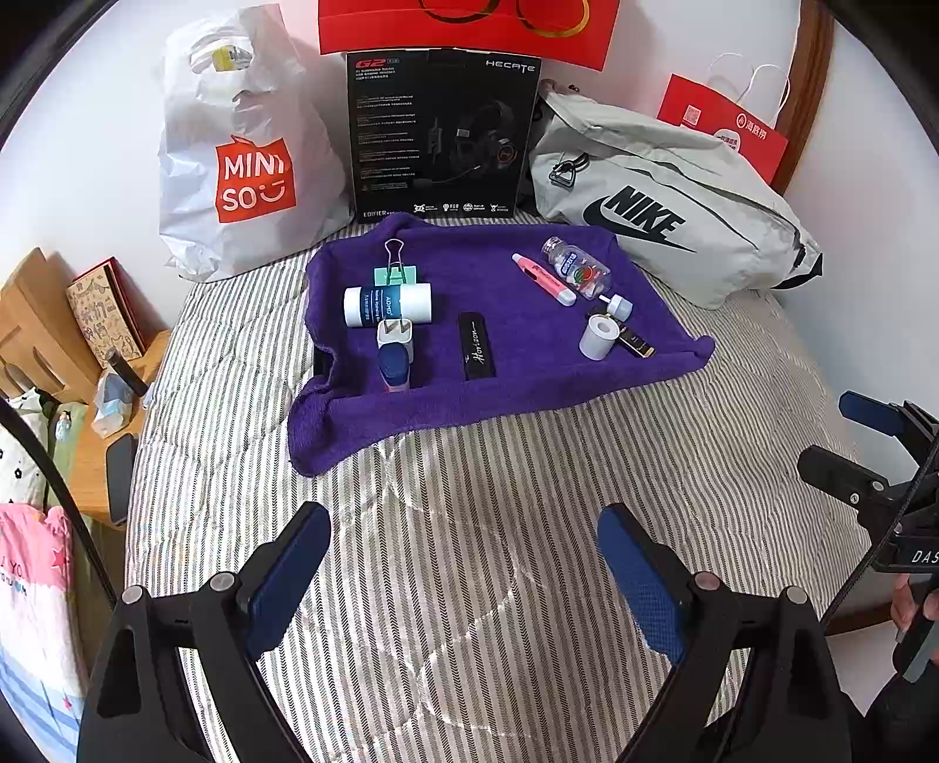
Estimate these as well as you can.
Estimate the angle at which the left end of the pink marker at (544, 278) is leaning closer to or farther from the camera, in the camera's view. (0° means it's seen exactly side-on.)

farther from the camera by 29°

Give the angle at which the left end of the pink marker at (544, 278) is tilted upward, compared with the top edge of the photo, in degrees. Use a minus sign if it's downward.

39

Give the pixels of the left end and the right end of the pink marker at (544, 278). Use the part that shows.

(513, 254) and (573, 304)

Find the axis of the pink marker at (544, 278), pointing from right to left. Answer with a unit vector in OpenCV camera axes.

[-0.58, -0.69, 0.43]

